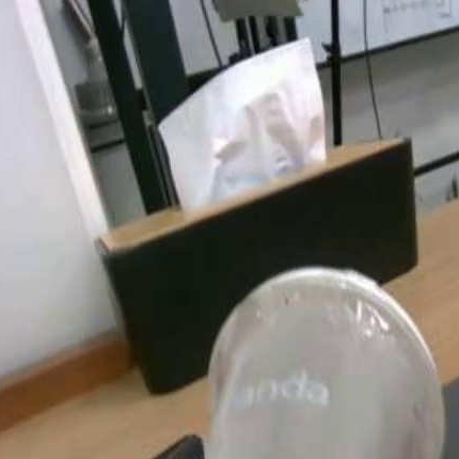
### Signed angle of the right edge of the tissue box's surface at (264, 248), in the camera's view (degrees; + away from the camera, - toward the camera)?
22

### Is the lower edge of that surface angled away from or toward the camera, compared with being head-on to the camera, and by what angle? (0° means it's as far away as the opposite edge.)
13° away

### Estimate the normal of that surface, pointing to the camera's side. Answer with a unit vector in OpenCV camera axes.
x=0.32, y=0.19, z=-0.93

